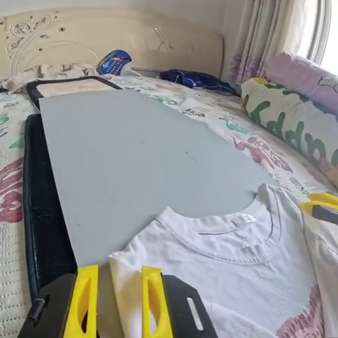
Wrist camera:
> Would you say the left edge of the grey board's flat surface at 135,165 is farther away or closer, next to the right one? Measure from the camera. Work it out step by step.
Normal (right, down, forward): x=0.20, y=-0.85, z=-0.49
Result: Closer
